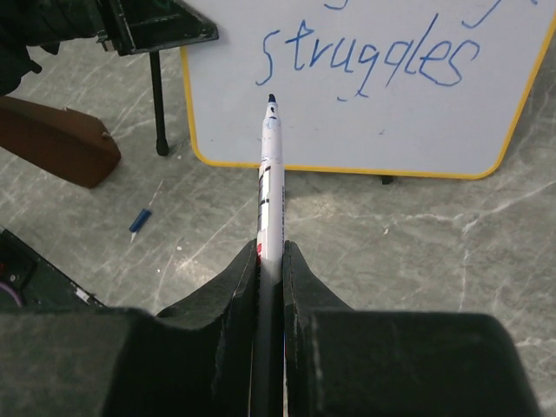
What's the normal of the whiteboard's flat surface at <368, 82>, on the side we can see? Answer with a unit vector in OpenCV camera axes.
x=-0.10, y=0.57, z=-0.82

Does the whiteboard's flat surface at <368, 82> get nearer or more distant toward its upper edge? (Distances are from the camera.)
nearer

